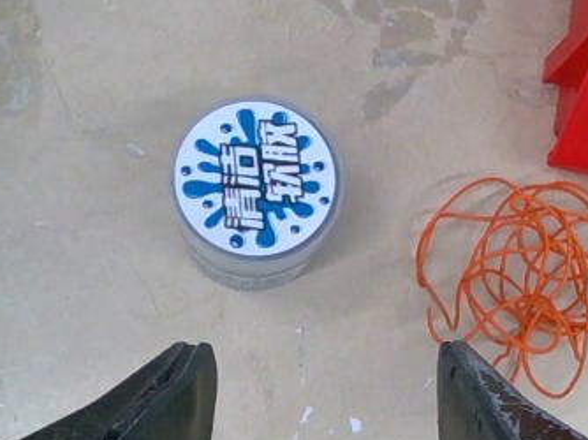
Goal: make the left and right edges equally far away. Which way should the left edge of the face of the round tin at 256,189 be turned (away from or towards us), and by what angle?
turn it away from us by 1 degree

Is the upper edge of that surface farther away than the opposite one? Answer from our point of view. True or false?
true

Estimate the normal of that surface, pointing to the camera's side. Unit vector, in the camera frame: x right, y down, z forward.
x=0.07, y=-0.22, z=-0.97

